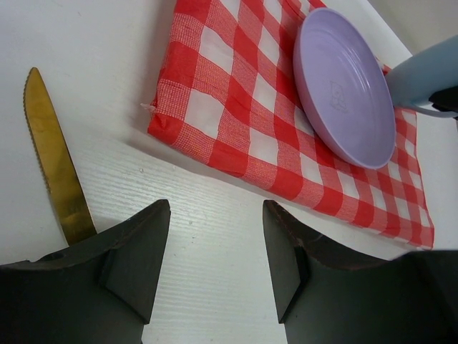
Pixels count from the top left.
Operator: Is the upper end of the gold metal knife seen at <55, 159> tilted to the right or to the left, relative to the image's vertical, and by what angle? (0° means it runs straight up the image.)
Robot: 16° left
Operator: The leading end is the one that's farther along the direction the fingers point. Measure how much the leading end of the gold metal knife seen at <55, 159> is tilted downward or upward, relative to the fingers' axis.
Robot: 37° up
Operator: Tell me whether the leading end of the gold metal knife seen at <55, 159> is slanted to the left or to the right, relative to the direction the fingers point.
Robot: left
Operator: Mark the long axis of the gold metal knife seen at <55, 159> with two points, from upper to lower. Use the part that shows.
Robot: <28, 67> and <80, 241>
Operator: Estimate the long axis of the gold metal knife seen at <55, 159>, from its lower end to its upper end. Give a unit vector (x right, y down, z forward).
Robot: (-0.30, -0.95, 0.05)
